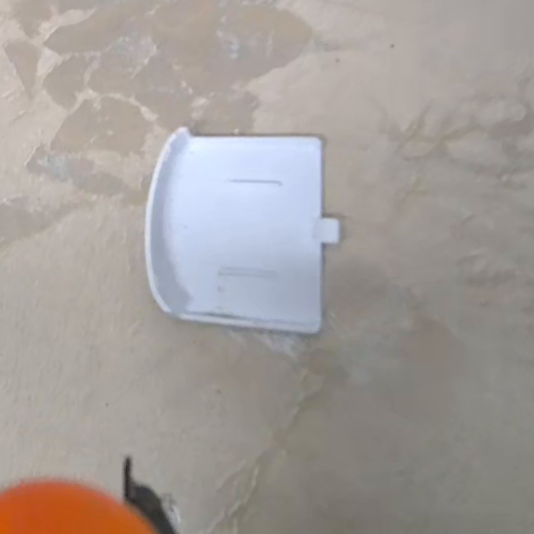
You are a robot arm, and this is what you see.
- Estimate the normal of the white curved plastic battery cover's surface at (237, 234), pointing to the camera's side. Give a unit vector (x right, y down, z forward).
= (0.01, -0.26, -0.97)
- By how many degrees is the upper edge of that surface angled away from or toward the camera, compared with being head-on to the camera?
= 17° away
